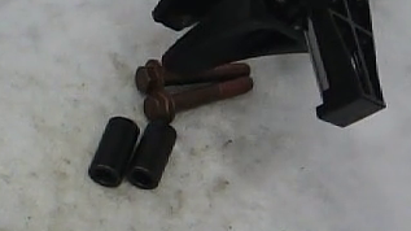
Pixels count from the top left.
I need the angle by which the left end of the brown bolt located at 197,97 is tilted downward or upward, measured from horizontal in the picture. 14 deg down
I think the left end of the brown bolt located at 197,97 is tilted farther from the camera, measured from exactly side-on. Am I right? No
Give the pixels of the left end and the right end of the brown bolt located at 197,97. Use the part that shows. 144,110 and 253,83
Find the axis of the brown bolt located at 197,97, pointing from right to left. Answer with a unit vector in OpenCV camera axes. x=-0.75, y=0.19, z=-0.63
